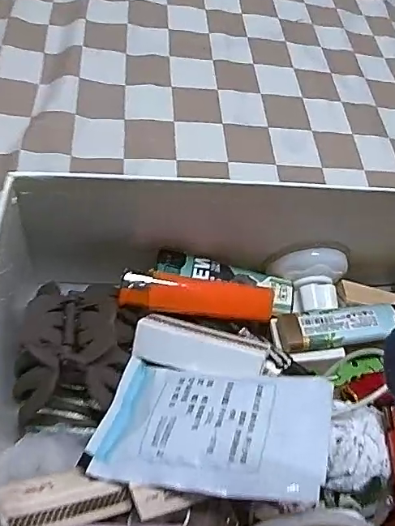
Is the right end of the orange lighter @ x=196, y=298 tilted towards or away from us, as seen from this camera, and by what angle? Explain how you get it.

Ends: right x=275, y=307; left x=118, y=287
Axis, left to right (right, down, forward): [0.97, 0.14, 0.20]
Result: 13 degrees away.

